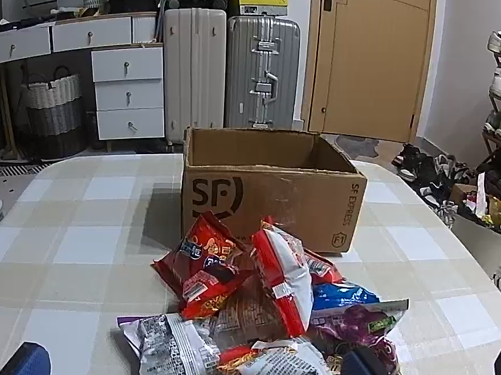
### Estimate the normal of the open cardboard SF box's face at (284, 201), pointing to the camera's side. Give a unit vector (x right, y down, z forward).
[0.14, 0.43, -0.89]

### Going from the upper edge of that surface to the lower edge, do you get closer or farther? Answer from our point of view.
farther

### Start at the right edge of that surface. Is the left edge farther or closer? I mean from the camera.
closer

